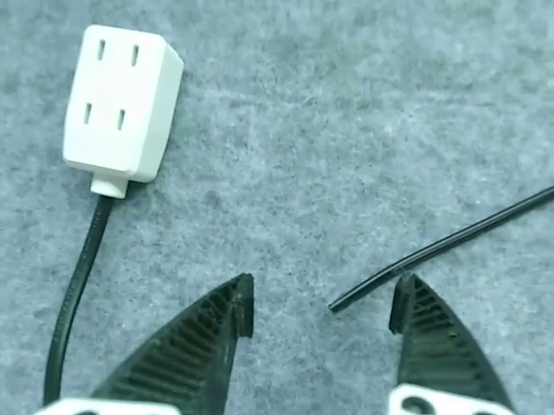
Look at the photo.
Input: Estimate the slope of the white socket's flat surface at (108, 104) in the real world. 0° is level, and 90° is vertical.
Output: 2 degrees
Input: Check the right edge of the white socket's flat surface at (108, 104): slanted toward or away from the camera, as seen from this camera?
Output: toward
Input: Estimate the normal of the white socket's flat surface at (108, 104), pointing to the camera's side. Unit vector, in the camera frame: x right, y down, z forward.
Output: x=-0.10, y=-0.07, z=-0.99
